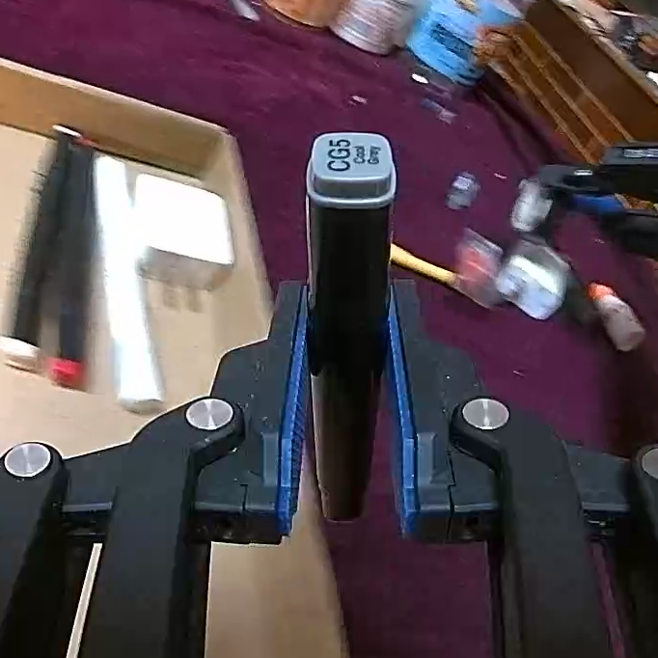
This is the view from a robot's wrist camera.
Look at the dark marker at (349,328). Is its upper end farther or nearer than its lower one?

nearer

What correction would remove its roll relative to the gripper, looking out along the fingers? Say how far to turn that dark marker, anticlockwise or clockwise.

0°

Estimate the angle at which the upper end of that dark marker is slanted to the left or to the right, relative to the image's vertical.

right by 2°

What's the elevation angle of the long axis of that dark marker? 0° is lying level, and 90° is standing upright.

60°

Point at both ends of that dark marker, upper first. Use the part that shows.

(355,133) and (342,521)

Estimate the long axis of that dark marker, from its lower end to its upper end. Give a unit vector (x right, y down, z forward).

(0.00, -0.74, -0.68)

